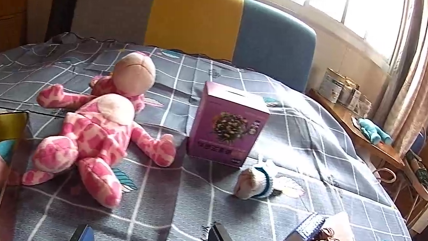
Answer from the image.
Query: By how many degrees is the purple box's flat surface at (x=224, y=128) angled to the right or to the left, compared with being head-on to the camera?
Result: right by 6 degrees
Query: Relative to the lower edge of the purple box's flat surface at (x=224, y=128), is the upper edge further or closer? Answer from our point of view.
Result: closer
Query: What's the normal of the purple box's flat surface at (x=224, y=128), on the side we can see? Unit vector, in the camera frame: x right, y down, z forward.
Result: x=0.06, y=0.50, z=-0.86
